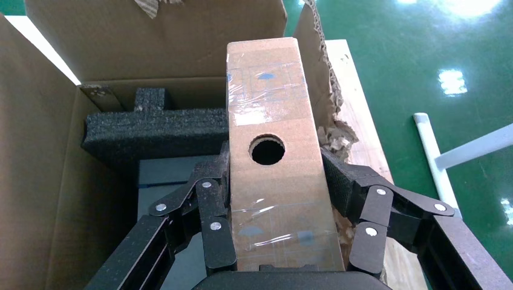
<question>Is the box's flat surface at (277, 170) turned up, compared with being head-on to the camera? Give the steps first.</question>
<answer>Normal (right, down, forward): [-0.04, -0.41, -0.91]
Result: yes</answer>
